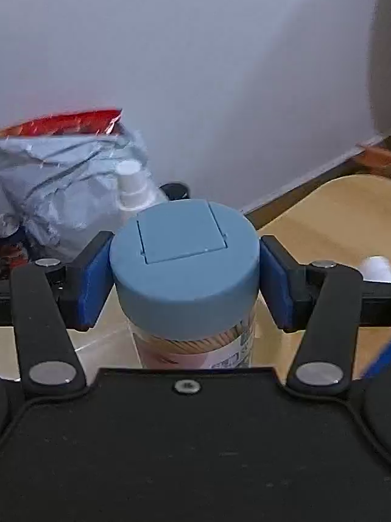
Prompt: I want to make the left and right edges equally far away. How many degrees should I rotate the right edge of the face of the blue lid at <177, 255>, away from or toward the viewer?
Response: Turn it 1° away from the viewer.

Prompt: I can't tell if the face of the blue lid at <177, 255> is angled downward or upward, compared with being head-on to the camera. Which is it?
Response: Up.

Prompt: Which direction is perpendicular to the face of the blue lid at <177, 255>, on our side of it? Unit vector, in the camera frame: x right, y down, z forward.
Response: x=0.01, y=-0.70, z=-0.72

